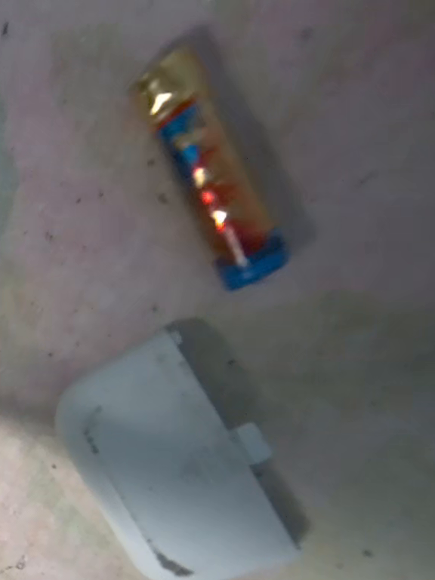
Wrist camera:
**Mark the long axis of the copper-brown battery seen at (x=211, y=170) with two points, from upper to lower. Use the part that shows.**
(x=159, y=58) and (x=261, y=278)

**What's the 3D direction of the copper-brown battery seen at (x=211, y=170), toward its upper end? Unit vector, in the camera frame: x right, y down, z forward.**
(-0.43, -0.90, -0.11)

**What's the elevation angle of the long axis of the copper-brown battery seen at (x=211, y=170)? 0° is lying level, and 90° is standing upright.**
2 deg

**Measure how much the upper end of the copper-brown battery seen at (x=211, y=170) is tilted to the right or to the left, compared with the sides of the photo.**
25 deg left

